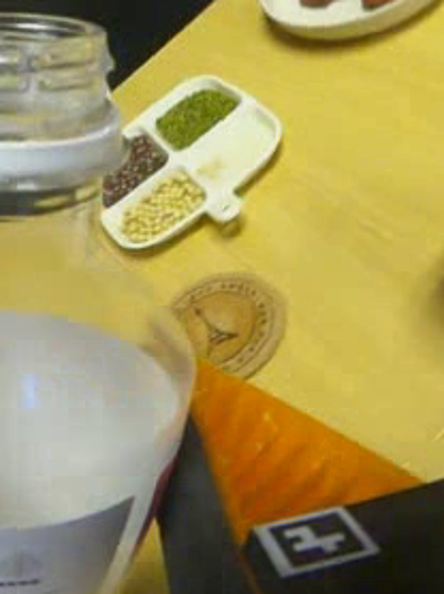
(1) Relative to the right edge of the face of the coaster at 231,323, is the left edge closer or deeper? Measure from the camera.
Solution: deeper
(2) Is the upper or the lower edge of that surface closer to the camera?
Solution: the lower edge
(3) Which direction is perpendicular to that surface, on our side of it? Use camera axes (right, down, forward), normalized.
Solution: x=-0.43, y=-0.56, z=-0.71
